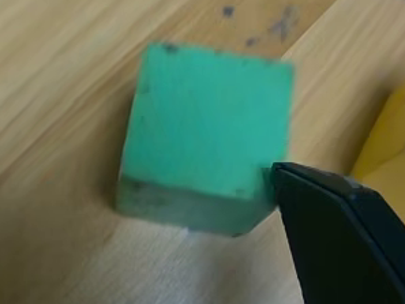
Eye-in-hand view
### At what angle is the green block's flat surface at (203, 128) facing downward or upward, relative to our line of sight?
upward by 22 degrees

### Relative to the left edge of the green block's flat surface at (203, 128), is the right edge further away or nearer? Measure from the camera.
further away

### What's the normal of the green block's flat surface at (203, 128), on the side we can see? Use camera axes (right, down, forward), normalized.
[0.19, -0.32, -0.93]

